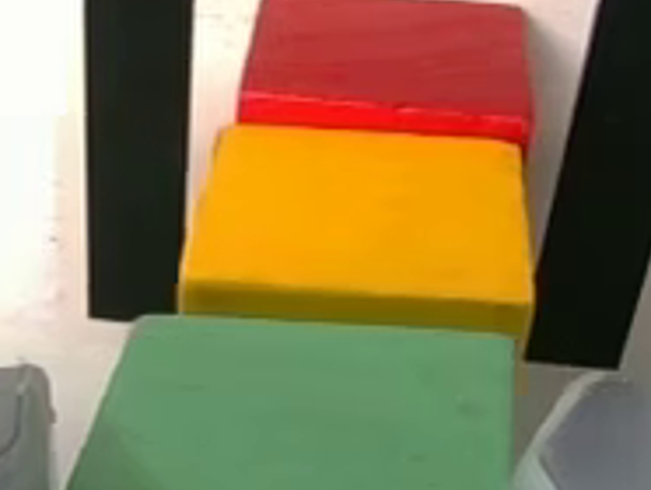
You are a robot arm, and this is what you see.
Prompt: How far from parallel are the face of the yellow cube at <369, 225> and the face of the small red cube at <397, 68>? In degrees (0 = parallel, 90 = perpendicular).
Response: 3°

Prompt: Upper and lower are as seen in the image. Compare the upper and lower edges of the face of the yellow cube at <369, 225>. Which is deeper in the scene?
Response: The upper edge

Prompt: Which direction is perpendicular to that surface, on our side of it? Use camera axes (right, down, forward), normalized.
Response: (0.07, -0.87, -0.49)

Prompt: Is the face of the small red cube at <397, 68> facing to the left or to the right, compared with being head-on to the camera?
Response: To the right

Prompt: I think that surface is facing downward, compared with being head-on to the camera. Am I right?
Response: No

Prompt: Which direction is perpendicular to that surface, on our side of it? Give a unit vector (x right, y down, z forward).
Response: (0.11, -0.85, -0.51)

